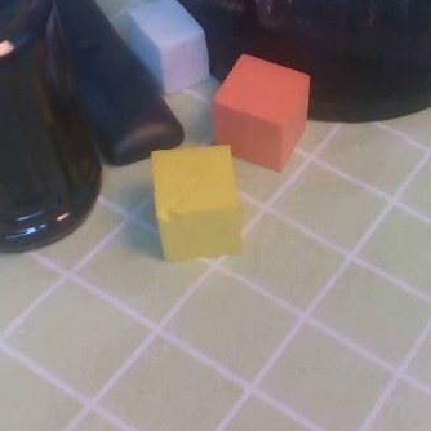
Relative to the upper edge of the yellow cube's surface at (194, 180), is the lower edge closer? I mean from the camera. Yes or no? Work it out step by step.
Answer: Normal (right, down, forward): [-0.05, -0.55, -0.83]
Result: Yes
